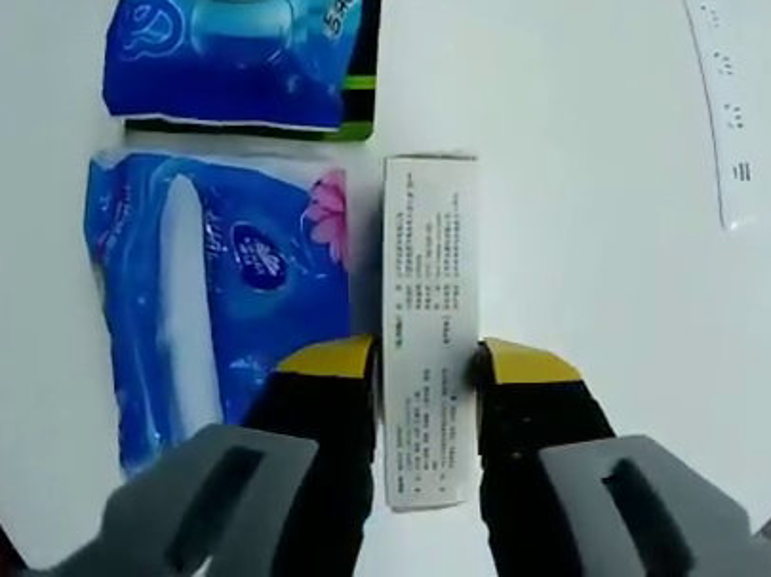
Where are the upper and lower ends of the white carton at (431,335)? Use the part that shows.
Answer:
(436,156) and (426,510)
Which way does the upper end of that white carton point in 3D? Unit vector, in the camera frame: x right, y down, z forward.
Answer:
(0.02, -0.97, -0.24)
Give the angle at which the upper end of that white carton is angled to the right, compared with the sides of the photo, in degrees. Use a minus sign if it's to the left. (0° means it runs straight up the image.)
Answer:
2
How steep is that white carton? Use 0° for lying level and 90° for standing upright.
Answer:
5°
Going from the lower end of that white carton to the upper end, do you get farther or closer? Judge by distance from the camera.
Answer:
closer
